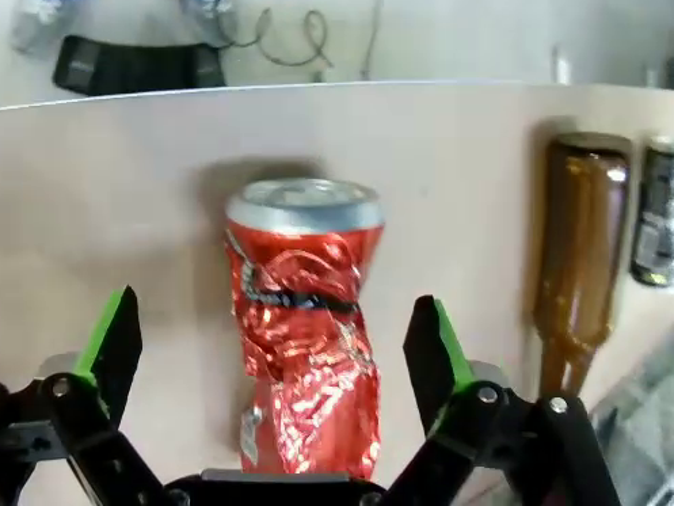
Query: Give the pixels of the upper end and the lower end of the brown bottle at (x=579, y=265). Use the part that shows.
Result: (x=584, y=133) and (x=559, y=396)
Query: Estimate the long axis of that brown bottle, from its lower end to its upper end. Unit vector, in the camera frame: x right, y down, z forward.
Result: [-0.09, -0.93, -0.35]
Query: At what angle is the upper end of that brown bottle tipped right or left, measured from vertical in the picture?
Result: 5° right.
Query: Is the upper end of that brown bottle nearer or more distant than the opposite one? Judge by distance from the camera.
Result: Nearer.
